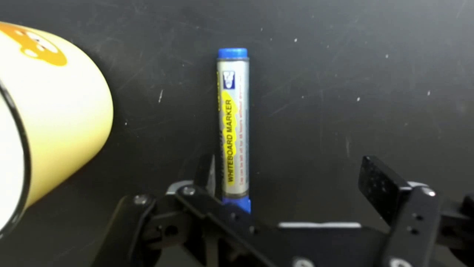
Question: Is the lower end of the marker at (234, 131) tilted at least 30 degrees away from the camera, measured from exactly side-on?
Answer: No.

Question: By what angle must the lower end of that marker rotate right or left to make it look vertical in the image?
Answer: Turn it 1 degree left.

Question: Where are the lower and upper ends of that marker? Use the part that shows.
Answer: (235, 212) and (232, 48)

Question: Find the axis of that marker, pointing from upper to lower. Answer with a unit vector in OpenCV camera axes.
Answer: (0.02, 0.96, 0.29)

